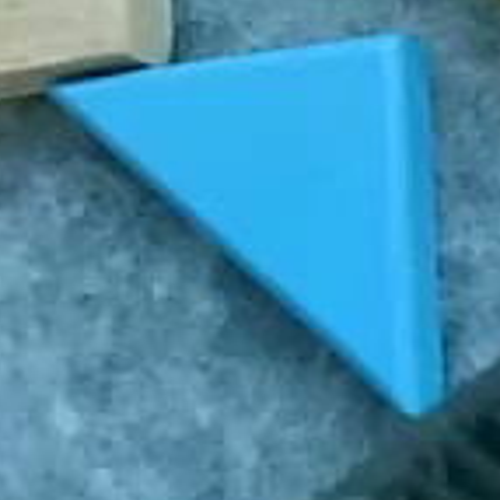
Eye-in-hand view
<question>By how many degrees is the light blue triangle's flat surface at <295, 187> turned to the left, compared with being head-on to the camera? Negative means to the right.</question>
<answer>21</answer>
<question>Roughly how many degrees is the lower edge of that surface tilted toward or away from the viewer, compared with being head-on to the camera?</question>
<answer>Toward by 8°.</answer>
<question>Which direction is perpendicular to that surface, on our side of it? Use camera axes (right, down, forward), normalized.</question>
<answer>x=-0.38, y=-0.09, z=-0.92</answer>
